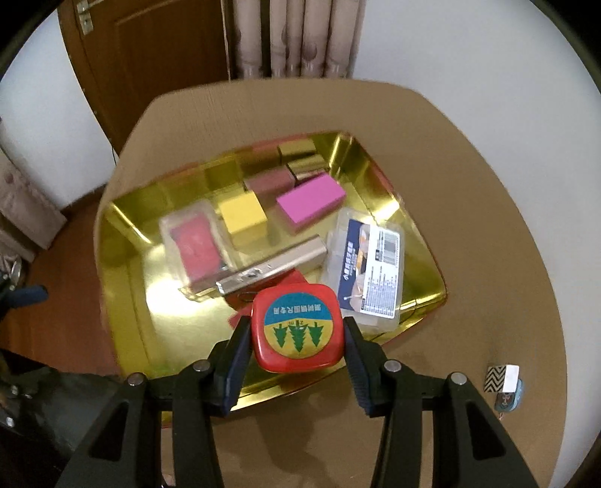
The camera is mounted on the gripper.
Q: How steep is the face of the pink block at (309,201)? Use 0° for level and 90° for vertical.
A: 4 degrees
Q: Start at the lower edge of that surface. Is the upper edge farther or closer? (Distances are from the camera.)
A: farther
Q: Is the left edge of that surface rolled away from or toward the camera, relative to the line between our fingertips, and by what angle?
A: toward by 5 degrees
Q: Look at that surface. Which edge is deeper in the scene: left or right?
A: right
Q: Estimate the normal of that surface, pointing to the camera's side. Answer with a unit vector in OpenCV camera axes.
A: x=0.10, y=-0.39, z=-0.91
